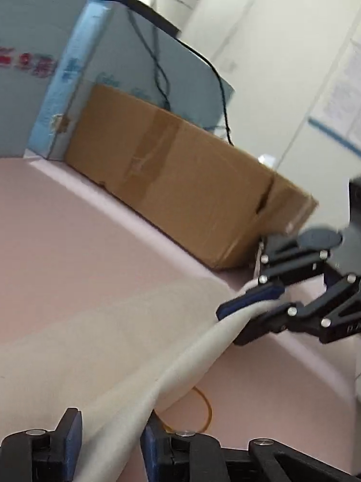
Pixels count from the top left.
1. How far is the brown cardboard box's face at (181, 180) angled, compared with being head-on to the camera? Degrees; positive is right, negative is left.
-31
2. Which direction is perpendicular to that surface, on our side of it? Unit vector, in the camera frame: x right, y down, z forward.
[-0.52, 0.07, -0.85]
